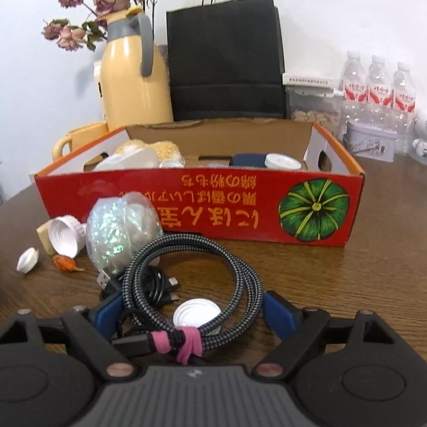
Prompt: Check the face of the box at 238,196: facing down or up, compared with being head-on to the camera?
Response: Down

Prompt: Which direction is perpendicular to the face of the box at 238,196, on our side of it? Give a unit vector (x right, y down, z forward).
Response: [-0.18, 0.54, -0.82]

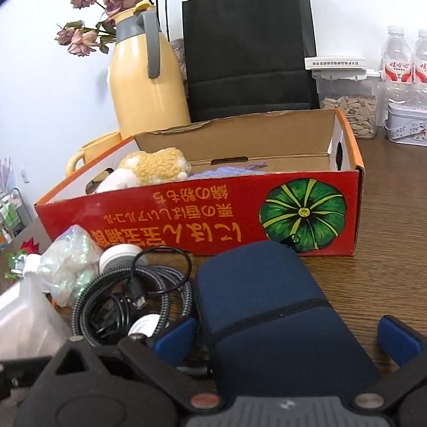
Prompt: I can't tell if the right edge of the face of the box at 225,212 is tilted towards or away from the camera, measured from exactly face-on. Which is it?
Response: Towards

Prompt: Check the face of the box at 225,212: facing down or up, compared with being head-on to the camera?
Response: Down

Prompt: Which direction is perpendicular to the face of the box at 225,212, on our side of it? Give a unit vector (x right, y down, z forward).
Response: [-0.30, 0.56, -0.77]

